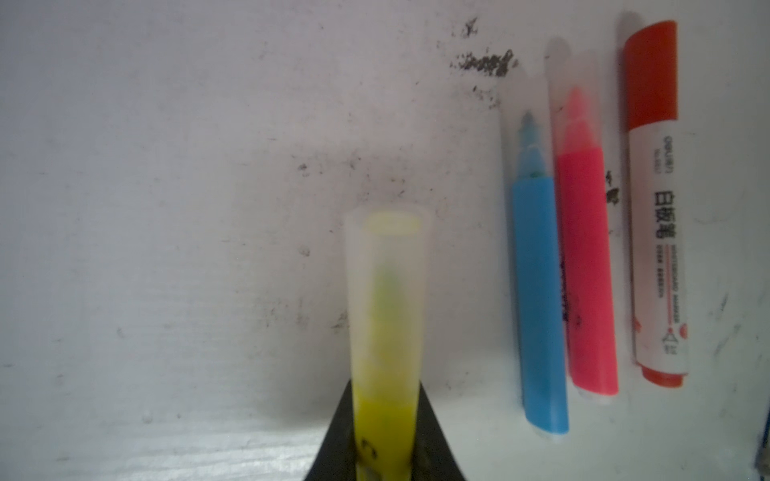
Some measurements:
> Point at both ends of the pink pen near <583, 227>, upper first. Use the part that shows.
<570, 57> and <597, 401>
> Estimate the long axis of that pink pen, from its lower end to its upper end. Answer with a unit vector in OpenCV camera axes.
[-0.08, -1.00, 0.00]
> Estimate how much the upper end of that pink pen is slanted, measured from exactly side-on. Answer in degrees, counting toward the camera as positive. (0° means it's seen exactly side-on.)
1
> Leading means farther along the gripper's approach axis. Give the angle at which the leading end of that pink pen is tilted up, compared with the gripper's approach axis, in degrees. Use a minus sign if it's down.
63
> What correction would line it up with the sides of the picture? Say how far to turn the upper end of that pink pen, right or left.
turn it 5 degrees right
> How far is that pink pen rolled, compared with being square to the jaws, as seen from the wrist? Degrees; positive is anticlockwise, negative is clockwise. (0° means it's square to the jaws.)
5
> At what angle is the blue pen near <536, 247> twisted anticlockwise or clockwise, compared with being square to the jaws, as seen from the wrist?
3 degrees anticlockwise
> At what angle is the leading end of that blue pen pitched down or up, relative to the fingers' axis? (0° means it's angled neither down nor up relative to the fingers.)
63 degrees up
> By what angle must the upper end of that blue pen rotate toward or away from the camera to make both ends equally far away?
turn it 4 degrees away from the camera
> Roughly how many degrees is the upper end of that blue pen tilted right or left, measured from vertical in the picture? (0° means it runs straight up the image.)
3 degrees left
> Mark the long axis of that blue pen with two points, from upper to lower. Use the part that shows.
<527, 72> and <546, 434>
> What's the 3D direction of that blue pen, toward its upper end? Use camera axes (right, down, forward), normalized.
[-0.05, -1.00, -0.01]
